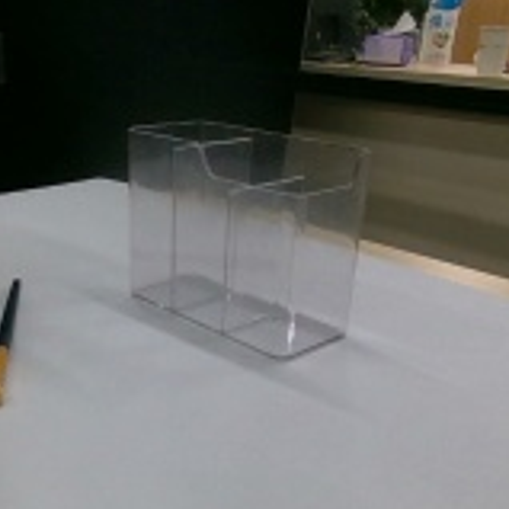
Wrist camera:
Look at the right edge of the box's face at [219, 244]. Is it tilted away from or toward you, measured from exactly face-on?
Toward me.
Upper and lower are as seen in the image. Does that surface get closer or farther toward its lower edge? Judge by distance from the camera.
Farther.
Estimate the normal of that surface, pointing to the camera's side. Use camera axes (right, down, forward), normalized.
[-0.66, 0.20, -0.72]
